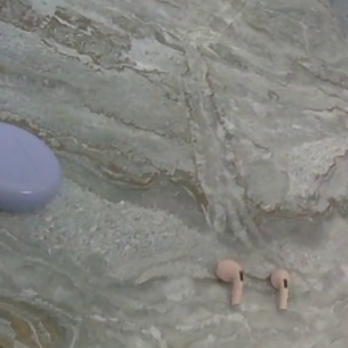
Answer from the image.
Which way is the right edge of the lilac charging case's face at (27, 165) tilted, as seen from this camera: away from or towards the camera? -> Away from the camera.
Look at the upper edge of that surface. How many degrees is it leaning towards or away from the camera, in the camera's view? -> 34 degrees away from the camera.
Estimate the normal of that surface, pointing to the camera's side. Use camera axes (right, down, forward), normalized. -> (0.49, -0.51, -0.71)
